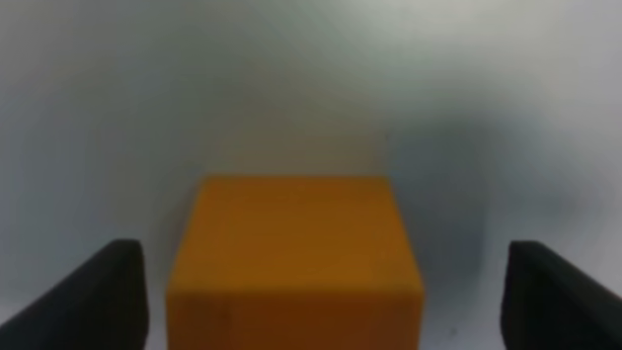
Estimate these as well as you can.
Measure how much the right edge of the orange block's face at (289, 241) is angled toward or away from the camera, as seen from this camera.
away from the camera by 4 degrees
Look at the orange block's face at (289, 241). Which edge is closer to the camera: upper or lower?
the lower edge
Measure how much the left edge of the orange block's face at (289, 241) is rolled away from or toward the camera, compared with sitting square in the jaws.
toward the camera by 3 degrees
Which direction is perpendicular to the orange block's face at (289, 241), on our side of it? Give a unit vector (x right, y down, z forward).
[0.05, -0.91, -0.41]
